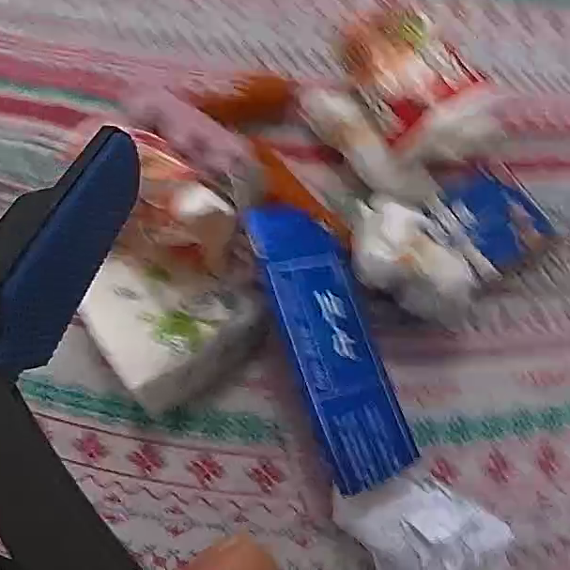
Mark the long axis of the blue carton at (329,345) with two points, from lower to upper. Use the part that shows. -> (384,485) and (282,200)
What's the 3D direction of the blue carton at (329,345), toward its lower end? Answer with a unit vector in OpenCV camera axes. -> (0.27, 0.95, -0.17)
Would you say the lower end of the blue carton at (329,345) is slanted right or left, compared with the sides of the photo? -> right
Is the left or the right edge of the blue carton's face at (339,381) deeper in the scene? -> right
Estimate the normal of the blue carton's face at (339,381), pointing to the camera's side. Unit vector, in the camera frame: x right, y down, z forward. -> (0.36, -0.26, -0.89)
